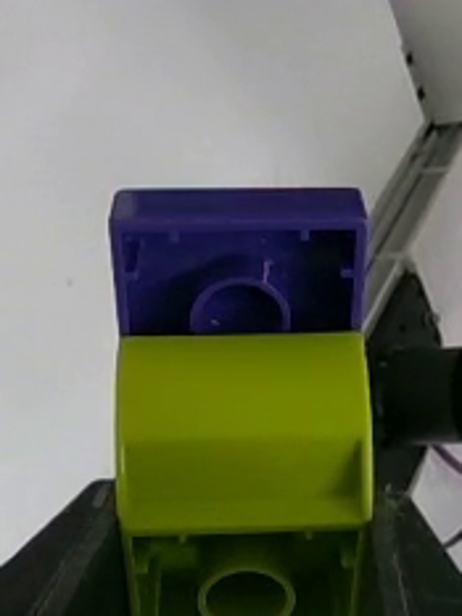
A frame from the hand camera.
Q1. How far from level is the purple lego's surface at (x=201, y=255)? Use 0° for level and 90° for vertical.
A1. 62 deg

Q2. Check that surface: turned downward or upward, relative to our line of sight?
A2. Down

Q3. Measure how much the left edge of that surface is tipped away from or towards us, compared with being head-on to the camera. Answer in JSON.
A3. {"direction": "towards", "degrees": 1}

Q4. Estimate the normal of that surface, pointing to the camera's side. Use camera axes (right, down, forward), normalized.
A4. [0.05, 0.51, -0.86]

